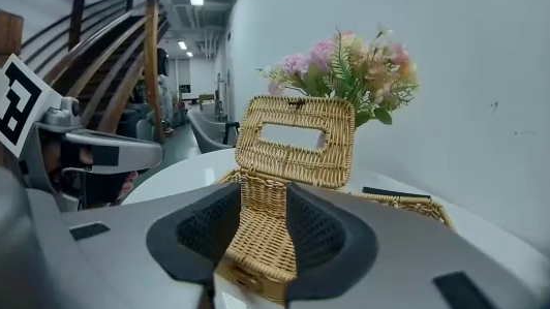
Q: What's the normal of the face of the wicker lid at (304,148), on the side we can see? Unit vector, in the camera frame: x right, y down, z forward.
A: [-0.30, -0.06, -0.95]
